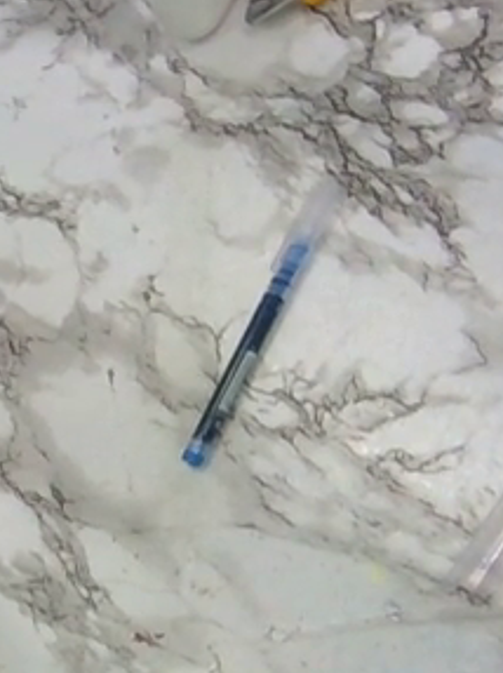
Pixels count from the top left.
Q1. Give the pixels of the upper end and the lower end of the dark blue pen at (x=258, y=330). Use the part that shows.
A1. (x=333, y=180) and (x=190, y=466)

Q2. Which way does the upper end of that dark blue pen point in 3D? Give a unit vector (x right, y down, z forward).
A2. (0.39, -0.88, 0.27)

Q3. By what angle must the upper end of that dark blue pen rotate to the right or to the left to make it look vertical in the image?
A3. turn it 27° to the left

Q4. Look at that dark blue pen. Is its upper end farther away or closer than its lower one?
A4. farther away

